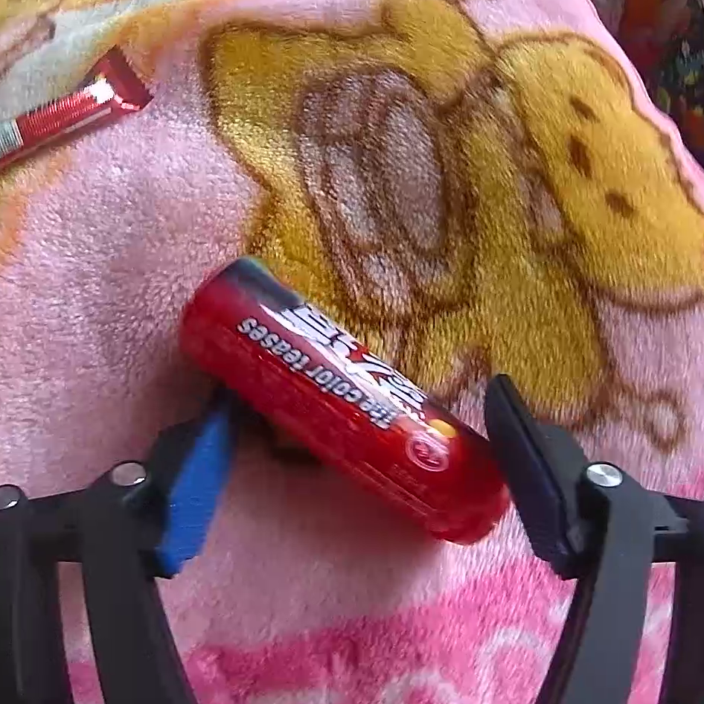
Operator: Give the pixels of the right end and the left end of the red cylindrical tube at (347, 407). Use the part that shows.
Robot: (503, 513) and (199, 288)
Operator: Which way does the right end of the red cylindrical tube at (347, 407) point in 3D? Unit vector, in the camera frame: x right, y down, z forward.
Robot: [0.79, 0.61, 0.03]
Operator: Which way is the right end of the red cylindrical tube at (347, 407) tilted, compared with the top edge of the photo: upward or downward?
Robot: down
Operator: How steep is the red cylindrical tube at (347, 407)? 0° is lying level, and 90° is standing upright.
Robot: 3°
